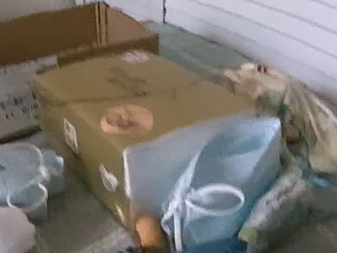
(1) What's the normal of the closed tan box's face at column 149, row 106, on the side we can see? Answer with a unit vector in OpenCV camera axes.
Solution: (0.02, -0.86, -0.51)
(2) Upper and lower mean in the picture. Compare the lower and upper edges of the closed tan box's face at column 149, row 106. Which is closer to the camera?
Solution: lower
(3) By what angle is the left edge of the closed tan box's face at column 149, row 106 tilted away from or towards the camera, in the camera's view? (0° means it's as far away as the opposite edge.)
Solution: 0°
